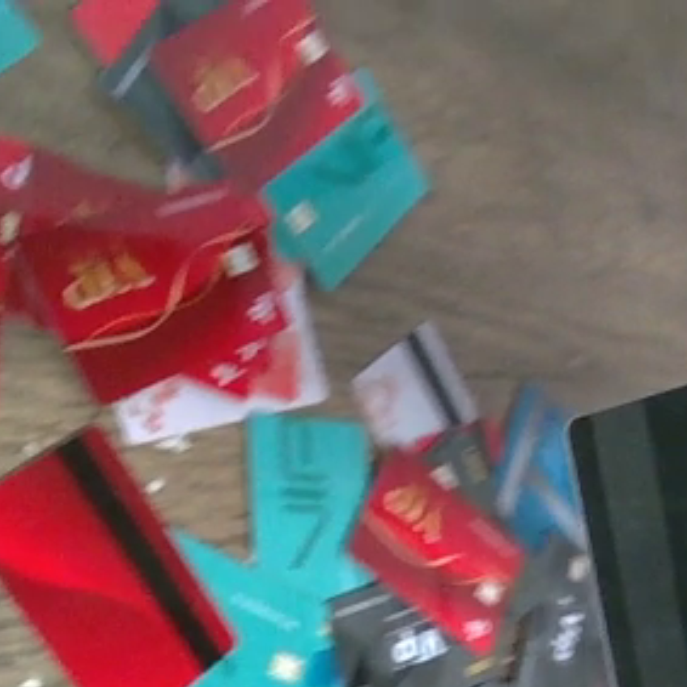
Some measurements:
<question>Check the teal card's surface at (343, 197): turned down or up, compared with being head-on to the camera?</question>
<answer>Up</answer>
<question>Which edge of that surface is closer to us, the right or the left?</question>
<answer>Left</answer>
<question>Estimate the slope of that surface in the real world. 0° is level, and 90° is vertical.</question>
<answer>2°</answer>
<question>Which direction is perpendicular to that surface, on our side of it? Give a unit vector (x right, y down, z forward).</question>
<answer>[0.66, -0.23, -0.71]</answer>
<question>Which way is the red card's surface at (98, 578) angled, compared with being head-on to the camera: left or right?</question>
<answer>Right</answer>
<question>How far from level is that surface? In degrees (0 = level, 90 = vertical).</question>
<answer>1°</answer>
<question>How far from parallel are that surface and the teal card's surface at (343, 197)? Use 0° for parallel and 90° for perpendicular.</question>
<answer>3°</answer>
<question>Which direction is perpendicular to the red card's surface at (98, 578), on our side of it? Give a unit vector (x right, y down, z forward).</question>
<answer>[0.62, -0.23, -0.75]</answer>
